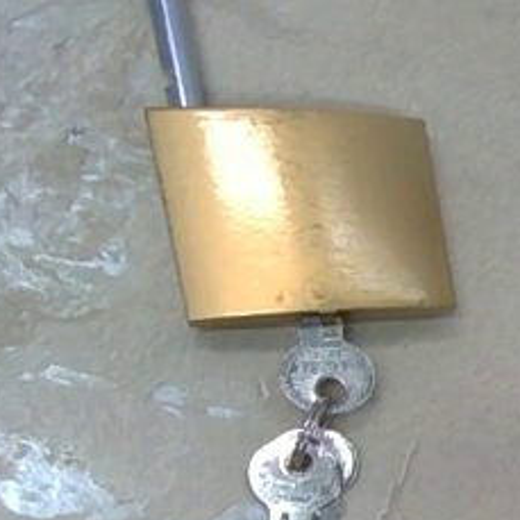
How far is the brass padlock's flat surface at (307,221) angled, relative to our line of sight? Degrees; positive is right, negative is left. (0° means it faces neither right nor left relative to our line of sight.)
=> 6
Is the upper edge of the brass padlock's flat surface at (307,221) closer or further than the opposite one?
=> further
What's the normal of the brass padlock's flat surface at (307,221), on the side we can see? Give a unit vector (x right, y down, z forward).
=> x=0.06, y=-0.23, z=-0.97
